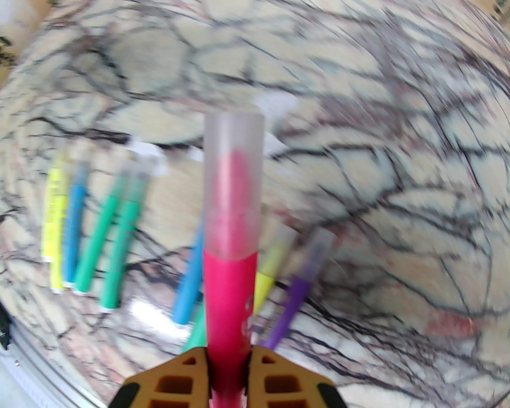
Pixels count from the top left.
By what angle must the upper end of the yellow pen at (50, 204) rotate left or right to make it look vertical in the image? Turn it 8 degrees left
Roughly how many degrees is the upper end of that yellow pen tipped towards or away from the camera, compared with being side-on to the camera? 7 degrees away
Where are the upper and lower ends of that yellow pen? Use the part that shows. (60, 148) and (45, 261)
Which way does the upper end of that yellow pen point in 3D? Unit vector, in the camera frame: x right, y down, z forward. (0.02, -0.98, 0.20)
